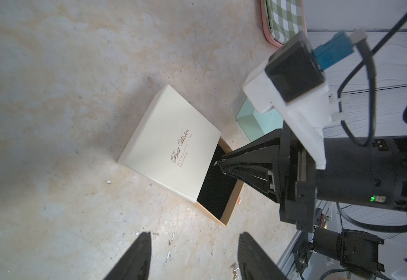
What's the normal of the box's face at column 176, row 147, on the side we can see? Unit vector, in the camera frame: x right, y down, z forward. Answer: x=0.64, y=-0.09, z=-0.77
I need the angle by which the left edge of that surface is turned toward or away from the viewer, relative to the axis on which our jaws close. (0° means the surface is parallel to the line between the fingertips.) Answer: 35 degrees toward the viewer
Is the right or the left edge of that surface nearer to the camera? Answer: The left edge
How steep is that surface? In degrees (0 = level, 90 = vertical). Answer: 1 degree
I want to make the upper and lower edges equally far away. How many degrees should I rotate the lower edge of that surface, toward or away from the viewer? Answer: Turn it 4 degrees away from the viewer
